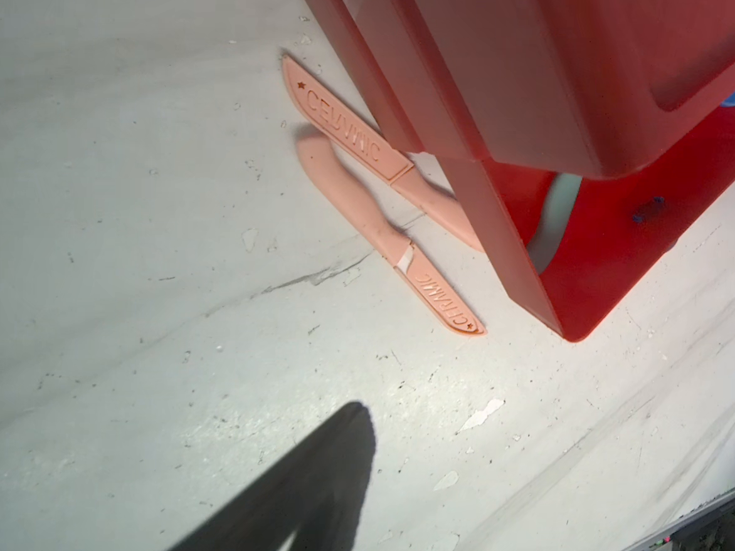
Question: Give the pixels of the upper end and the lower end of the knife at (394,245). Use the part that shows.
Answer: (297,140) and (480,339)

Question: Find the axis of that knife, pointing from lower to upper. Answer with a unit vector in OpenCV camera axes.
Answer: (-0.66, -0.69, -0.28)

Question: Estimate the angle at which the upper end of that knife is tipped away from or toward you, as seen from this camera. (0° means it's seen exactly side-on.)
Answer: 17 degrees toward me

